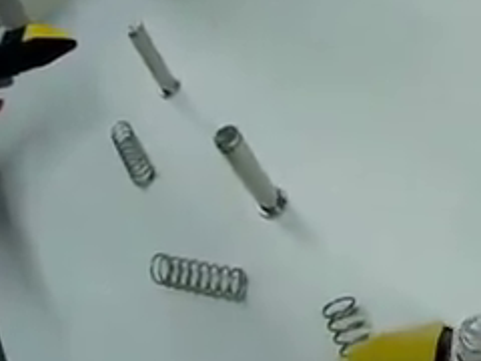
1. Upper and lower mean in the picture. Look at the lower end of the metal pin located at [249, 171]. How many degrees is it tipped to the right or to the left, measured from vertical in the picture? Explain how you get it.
Ends: lower [280, 213]; upper [221, 127]
Result: 34 deg to the right.
